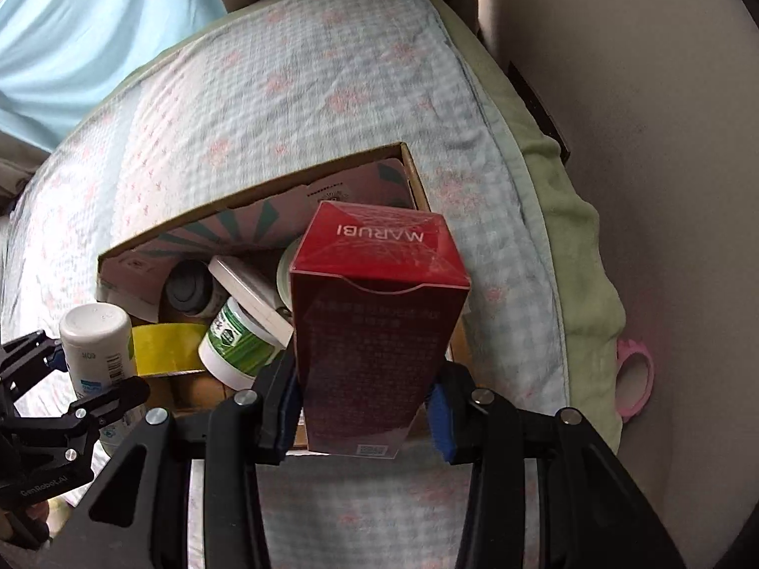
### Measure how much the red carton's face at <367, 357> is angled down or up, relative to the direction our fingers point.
15 degrees down

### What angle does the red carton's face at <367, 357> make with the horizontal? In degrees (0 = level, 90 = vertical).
44 degrees

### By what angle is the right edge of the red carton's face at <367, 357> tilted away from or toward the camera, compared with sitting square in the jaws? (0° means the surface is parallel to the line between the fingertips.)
4 degrees toward

